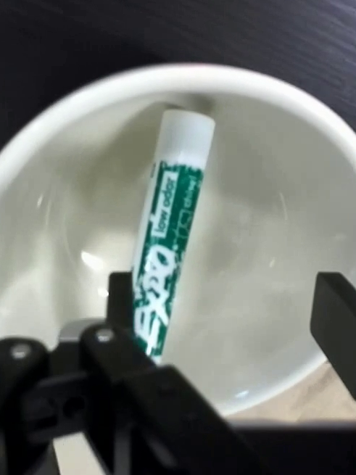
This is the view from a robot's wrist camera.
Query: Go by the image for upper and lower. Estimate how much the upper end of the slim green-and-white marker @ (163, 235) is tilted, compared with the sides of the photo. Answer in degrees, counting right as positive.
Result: 10
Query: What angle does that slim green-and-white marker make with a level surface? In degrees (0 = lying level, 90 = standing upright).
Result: 26°.
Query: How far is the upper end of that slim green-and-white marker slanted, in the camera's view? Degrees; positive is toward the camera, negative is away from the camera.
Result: 3
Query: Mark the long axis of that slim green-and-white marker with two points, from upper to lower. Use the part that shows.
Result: (185, 110) and (142, 358)
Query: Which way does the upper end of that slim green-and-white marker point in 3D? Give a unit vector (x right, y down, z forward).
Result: x=0.17, y=-0.98, z=-0.05
